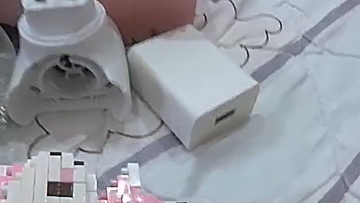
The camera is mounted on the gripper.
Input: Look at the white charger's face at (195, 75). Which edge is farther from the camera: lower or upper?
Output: the upper edge
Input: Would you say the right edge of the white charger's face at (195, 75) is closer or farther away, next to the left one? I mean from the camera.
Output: farther away
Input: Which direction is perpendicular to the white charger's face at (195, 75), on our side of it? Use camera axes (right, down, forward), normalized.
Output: (0.12, -0.67, -0.74)
